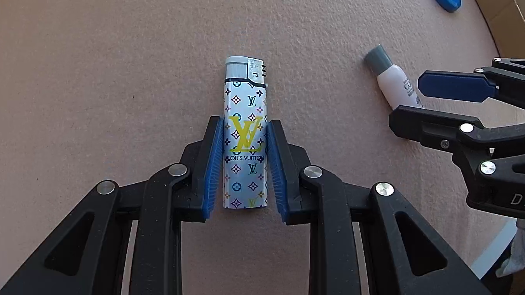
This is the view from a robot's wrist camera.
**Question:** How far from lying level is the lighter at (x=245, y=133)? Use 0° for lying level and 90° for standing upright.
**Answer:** 1°

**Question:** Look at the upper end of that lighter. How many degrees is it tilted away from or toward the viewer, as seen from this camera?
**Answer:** away by 4°

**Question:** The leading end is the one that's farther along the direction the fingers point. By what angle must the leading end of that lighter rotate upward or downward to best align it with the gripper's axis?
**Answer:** turn it down by 54°

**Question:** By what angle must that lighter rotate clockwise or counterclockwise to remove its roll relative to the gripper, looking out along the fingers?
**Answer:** turn it CW by 1°

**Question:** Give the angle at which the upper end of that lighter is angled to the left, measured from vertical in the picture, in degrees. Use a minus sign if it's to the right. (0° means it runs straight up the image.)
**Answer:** 1

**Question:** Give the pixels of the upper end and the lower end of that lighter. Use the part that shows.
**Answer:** (x=243, y=56) and (x=246, y=208)

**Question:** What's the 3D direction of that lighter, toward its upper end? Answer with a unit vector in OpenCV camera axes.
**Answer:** [-0.03, -1.00, 0.00]

